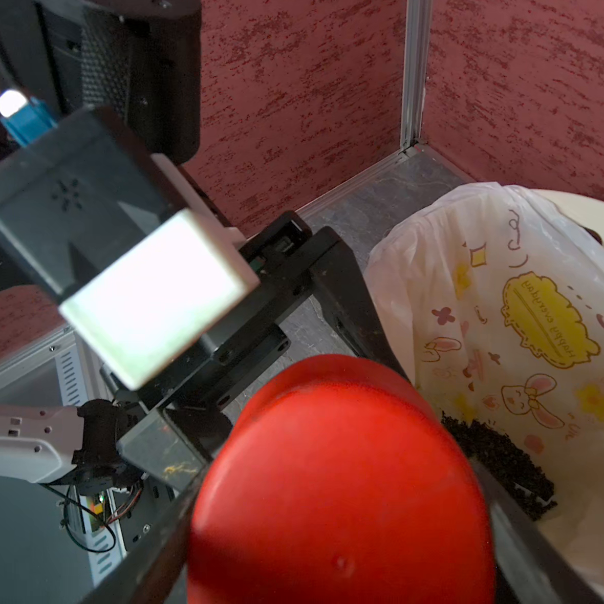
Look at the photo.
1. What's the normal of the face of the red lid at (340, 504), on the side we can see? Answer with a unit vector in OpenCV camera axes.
(-0.05, -0.03, -1.00)
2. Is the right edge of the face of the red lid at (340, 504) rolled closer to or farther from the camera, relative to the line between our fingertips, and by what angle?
farther by 3 degrees
